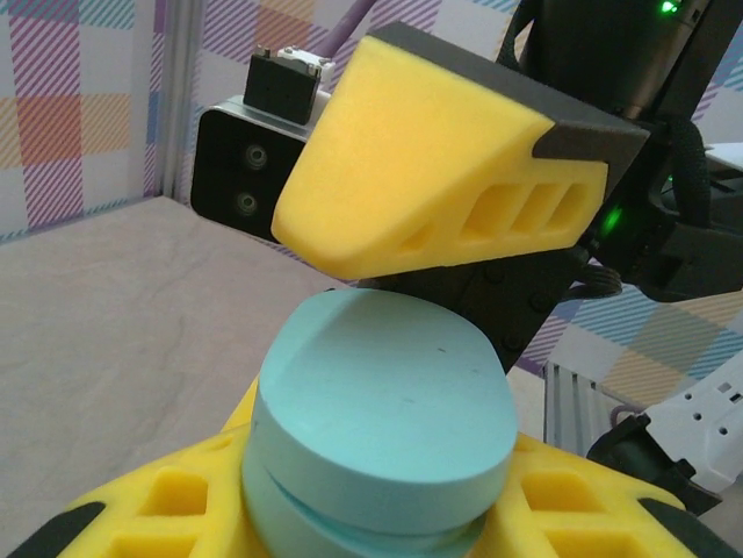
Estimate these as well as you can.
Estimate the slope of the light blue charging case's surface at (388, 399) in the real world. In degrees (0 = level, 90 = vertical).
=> 10°
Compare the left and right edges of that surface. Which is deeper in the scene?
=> Right
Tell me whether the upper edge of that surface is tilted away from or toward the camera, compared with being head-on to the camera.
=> Away
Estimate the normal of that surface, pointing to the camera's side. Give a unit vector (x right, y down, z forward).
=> [0.17, -0.90, -0.39]
